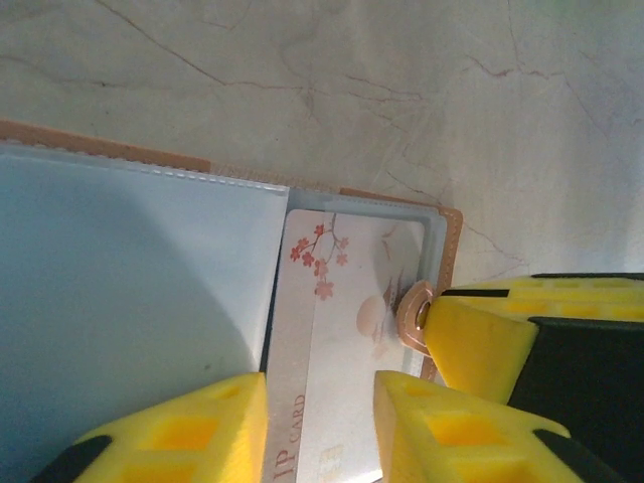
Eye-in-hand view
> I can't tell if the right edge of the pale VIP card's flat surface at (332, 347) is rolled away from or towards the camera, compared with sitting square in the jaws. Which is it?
Away from the camera
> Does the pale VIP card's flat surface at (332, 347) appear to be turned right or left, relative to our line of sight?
Right
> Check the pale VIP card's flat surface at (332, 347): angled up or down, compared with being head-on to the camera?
Down
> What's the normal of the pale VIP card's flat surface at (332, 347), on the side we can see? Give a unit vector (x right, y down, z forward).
[0.62, 0.18, -0.77]
